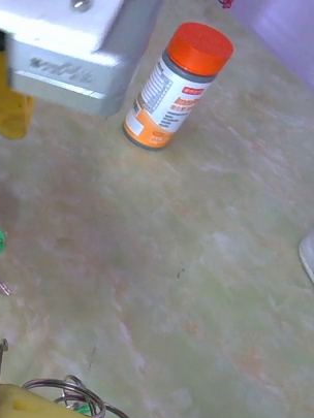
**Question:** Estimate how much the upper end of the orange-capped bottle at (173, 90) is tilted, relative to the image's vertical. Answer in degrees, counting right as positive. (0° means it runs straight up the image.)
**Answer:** 32

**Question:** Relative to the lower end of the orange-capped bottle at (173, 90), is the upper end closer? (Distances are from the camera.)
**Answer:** Yes.

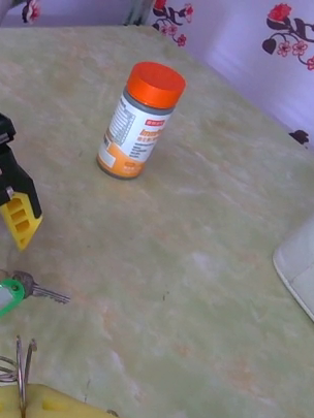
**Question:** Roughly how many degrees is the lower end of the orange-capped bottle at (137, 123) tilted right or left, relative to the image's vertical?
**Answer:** 24 degrees left.

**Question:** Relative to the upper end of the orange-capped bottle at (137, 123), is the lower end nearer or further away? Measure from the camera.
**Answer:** Further away.

